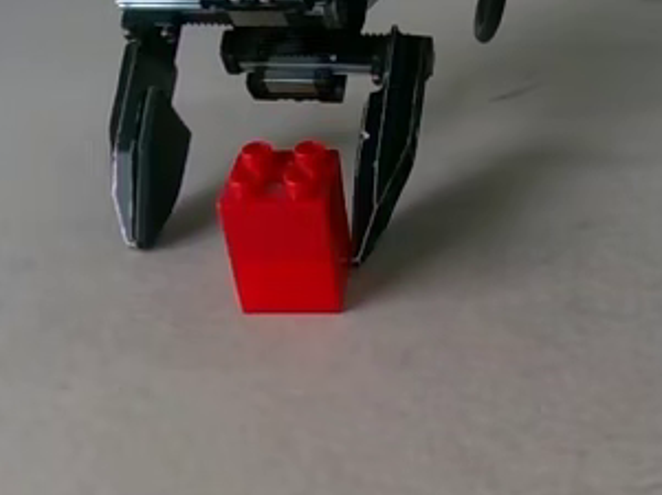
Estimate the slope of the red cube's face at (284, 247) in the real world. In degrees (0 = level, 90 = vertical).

89 degrees

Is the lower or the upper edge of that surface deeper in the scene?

the lower edge

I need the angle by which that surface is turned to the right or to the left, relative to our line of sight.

to the left by 9 degrees

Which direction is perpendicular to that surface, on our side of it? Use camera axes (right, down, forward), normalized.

[-0.10, 0.53, -0.84]

